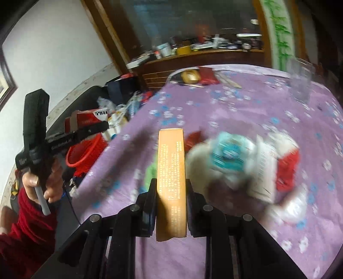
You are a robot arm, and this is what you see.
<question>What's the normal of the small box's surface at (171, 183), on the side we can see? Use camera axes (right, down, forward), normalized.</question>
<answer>(-0.03, -0.54, -0.84)</answer>
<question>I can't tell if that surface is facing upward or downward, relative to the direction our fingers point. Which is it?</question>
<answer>Up.</answer>
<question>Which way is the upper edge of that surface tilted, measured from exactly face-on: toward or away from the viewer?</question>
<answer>Away.</answer>
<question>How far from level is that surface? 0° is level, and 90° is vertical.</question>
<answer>20°.</answer>
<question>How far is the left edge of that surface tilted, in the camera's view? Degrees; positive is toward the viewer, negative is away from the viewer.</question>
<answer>-2</answer>
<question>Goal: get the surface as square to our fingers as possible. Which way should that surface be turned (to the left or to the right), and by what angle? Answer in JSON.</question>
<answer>{"turn": "right", "degrees": 4}</answer>
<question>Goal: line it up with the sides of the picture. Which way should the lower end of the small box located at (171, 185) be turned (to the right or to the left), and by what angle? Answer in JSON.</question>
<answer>{"turn": "left", "degrees": 1}</answer>
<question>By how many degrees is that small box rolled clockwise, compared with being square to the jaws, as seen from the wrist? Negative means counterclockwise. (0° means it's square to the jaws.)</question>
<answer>-1</answer>
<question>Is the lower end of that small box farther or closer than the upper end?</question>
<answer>Closer.</answer>
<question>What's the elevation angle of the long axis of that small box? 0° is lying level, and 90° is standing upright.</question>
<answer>12°.</answer>
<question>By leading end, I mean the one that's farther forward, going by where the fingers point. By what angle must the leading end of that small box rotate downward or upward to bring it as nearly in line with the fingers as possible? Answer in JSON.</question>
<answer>{"turn": "down", "degrees": 46}</answer>
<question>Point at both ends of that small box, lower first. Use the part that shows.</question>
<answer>(172, 241) and (170, 128)</answer>
